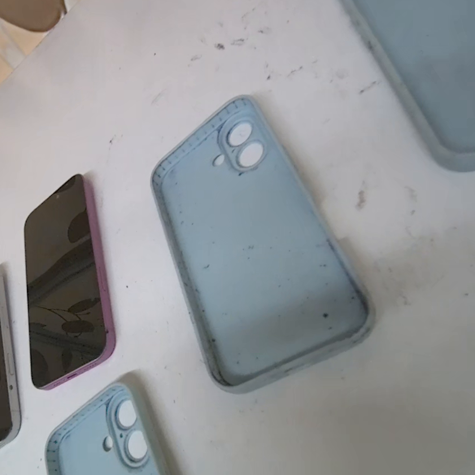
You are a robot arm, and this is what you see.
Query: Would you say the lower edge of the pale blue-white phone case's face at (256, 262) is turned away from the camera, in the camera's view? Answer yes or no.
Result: no
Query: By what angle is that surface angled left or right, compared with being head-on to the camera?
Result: left by 22 degrees
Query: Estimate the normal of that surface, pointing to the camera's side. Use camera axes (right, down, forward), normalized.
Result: x=-0.39, y=-0.45, z=-0.80
